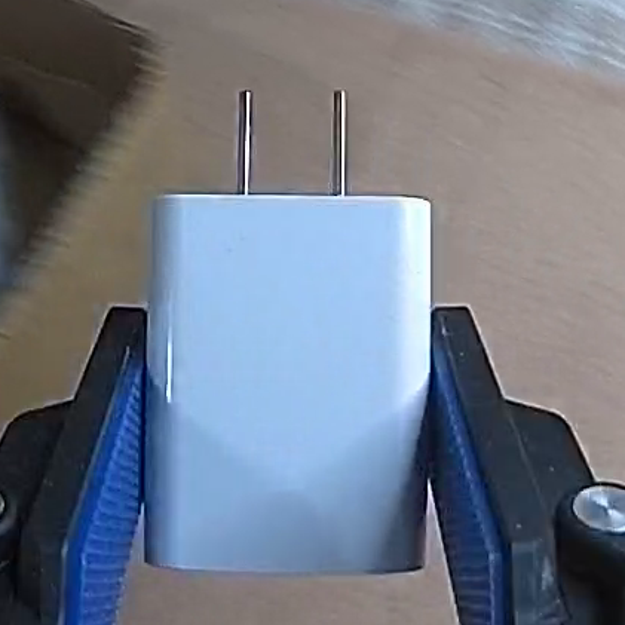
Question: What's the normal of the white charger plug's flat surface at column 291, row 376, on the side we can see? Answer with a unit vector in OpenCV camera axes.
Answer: [0.01, -0.03, -1.00]

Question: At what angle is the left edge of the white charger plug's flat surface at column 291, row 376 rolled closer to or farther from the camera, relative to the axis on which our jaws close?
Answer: farther from the camera by 1 degree

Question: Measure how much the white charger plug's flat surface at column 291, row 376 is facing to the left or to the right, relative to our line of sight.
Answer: 0 degrees

